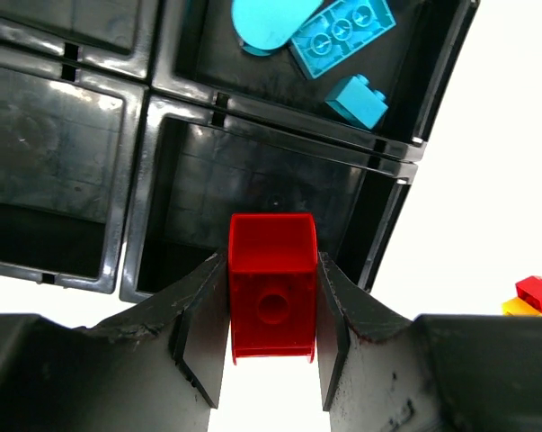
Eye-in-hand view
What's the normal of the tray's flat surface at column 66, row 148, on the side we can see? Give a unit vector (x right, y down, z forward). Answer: x=0.09, y=0.31, z=-0.95
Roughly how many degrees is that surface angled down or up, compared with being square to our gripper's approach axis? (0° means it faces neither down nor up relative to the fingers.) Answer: Up by 32°.
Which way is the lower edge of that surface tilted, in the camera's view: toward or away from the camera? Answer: Away.
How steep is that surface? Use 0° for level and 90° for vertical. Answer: 1°.
